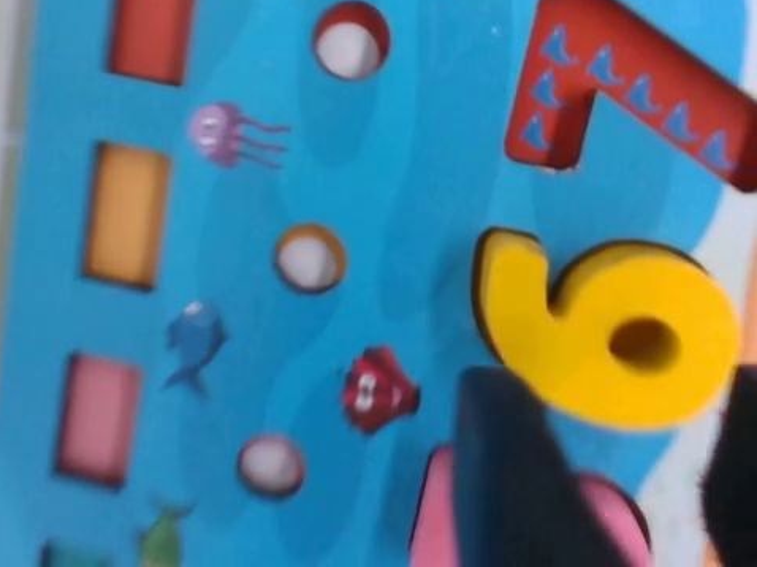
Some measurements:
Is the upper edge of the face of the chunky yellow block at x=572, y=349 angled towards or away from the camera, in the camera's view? Towards
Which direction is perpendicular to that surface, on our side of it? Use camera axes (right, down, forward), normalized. (-0.05, 0.23, -0.97)
